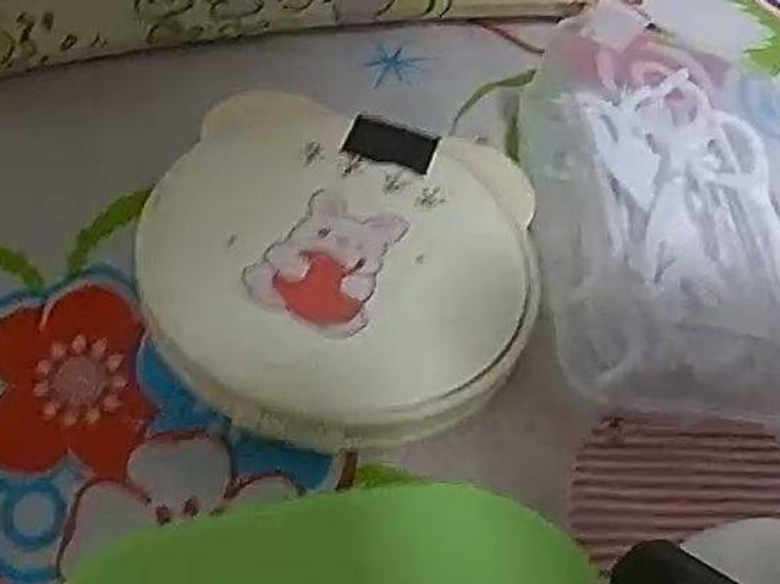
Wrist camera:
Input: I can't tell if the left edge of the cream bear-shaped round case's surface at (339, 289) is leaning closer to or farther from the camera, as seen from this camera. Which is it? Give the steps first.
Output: Normal (right, down, forward): (0.18, -0.61, -0.77)
Result: closer to the camera
